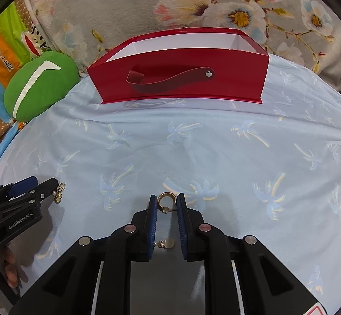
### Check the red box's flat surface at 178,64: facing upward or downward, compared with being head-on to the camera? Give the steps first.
Normal (right, down, forward): [-0.19, 0.84, -0.52]
Result: down

